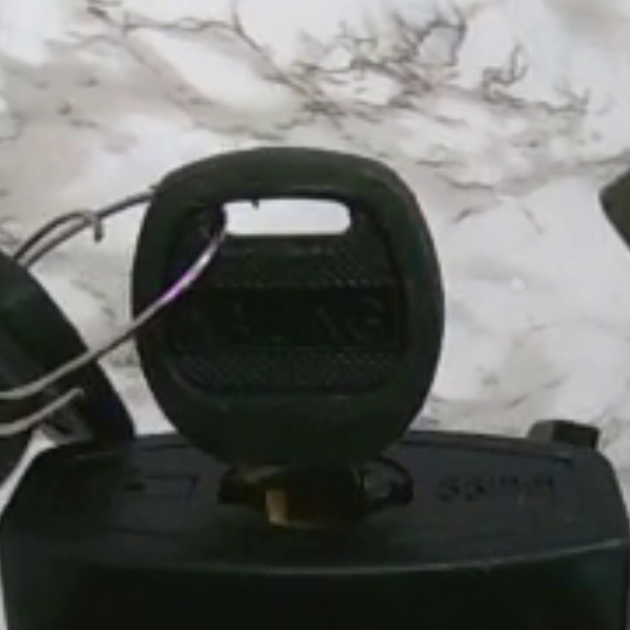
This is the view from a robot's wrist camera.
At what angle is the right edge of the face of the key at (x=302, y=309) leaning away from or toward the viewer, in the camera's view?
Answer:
toward the viewer by 6°
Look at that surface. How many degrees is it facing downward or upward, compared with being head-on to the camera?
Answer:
downward by 2°
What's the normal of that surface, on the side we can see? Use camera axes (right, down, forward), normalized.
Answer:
[-0.10, 0.04, -0.99]
